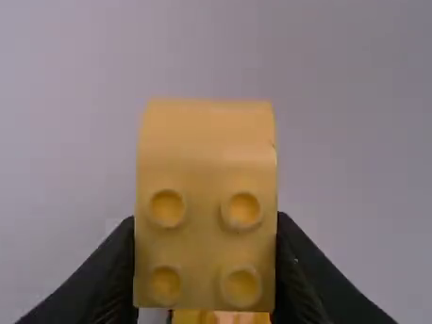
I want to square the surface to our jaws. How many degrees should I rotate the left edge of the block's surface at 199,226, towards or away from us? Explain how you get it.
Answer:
Normal (right, down, forward): [-0.04, 0.13, -0.99]
Line between the fingertips: [1.00, -0.01, 0.03]
Result: turn it 4° towards us
